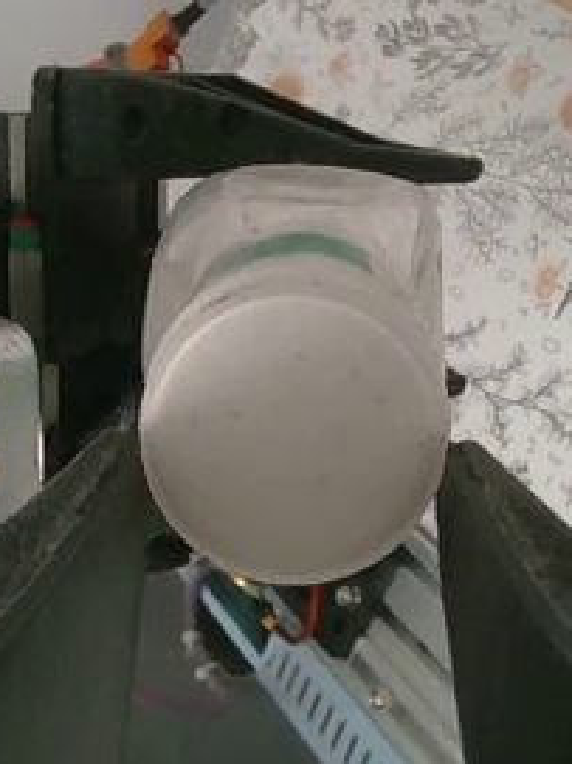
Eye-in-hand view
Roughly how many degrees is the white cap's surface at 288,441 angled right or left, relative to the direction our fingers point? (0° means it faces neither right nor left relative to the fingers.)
left by 1 degree

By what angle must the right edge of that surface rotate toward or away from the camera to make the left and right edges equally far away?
turn it away from the camera by 2 degrees

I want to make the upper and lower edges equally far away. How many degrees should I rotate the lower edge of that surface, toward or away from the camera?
turn it toward the camera by 26 degrees

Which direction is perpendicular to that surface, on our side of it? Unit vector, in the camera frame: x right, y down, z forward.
(-0.03, 0.38, -0.92)

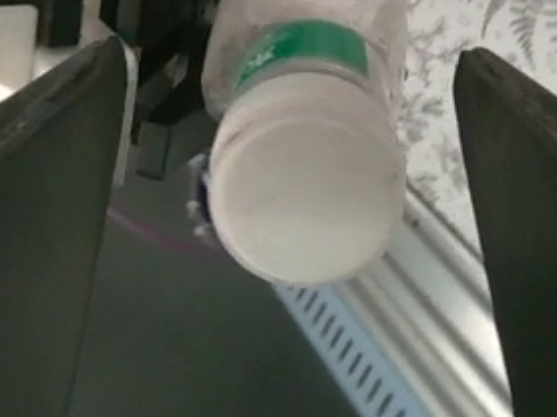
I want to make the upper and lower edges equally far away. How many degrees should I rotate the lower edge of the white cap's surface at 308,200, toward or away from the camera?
turn it toward the camera by 28 degrees

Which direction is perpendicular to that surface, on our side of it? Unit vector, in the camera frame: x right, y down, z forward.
(-0.02, 0.48, -0.88)

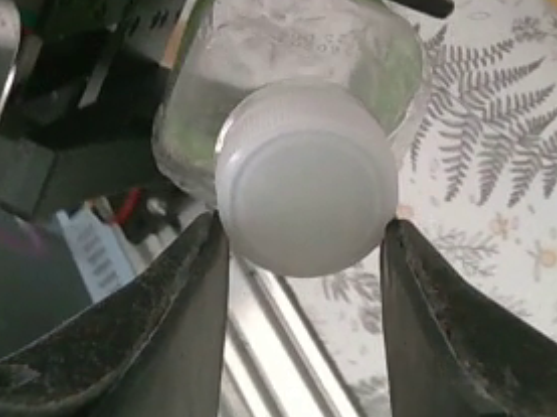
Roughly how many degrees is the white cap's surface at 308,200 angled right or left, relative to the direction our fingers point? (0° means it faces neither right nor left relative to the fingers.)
right by 6 degrees

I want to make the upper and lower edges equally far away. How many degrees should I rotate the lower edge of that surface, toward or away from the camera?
turn it toward the camera by 22 degrees

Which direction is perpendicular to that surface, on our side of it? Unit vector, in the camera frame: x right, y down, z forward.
(0.05, 0.39, -0.92)

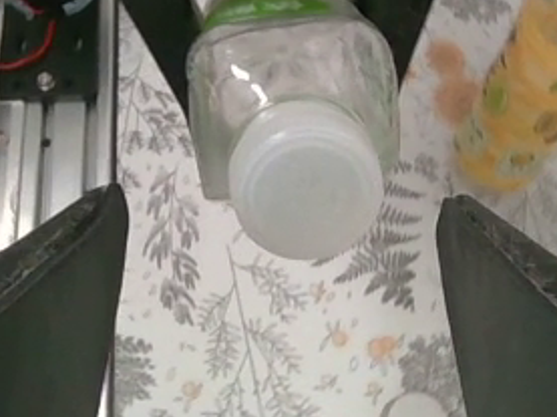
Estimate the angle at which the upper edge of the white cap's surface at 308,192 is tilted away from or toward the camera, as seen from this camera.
toward by 31 degrees

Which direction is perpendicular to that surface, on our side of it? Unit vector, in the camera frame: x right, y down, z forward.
(0.02, 0.53, -0.85)

